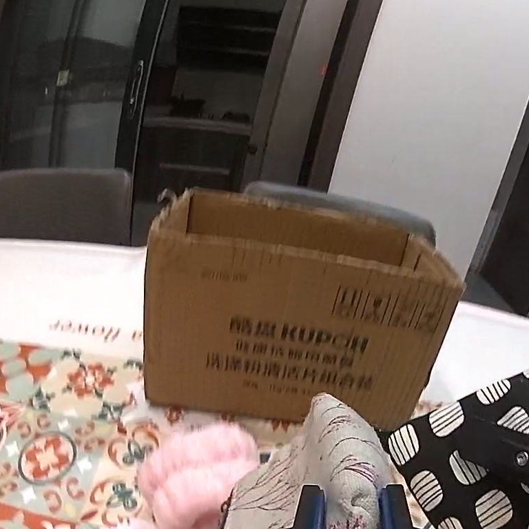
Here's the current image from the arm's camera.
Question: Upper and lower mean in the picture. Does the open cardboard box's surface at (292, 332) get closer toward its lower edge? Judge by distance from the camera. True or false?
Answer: false

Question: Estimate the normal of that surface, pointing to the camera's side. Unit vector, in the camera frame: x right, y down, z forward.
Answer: [-0.06, 0.36, -0.93]

